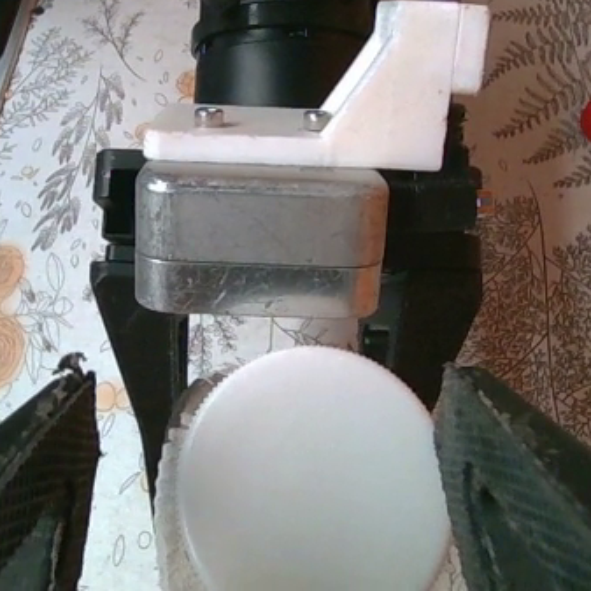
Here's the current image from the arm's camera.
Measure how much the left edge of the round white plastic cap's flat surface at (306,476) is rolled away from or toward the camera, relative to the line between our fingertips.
Toward by 2°.
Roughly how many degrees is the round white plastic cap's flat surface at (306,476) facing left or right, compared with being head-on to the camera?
Right by 5°.
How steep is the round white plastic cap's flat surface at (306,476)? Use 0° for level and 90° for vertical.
14°.
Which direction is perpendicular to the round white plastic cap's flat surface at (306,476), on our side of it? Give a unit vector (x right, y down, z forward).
x=0.08, y=-0.11, z=-0.99
